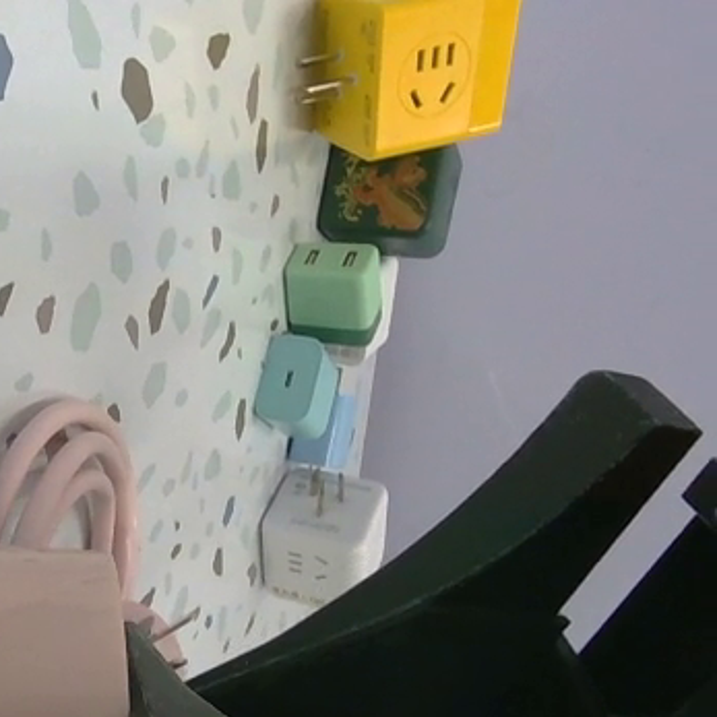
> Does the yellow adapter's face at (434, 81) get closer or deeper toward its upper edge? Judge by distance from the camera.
Closer
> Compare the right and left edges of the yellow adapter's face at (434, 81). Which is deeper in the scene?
Right
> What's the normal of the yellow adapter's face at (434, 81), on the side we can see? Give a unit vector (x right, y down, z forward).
(0.43, 0.42, -0.80)
